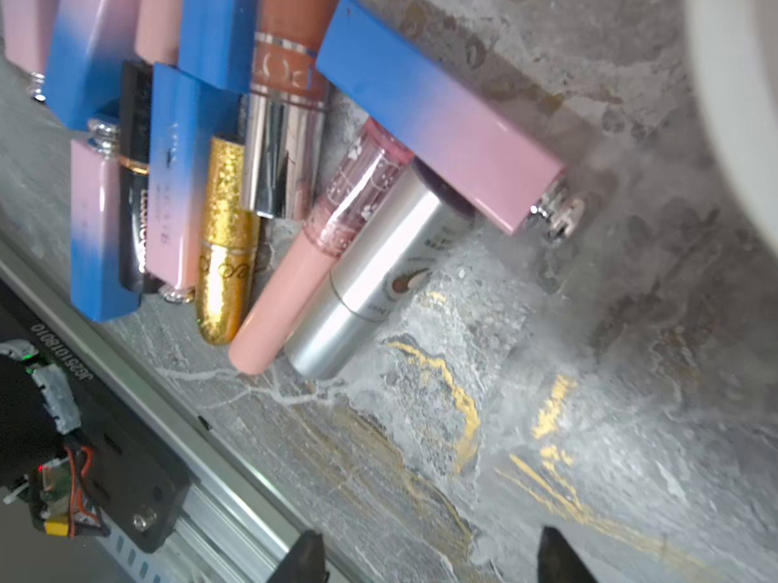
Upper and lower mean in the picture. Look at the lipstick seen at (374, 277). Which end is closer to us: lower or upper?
the upper end
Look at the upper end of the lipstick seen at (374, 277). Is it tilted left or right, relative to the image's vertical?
right
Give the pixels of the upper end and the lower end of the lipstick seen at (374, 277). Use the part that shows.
(449, 184) and (298, 372)
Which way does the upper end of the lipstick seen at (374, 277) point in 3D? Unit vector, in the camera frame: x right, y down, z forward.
[0.58, -0.65, -0.49]
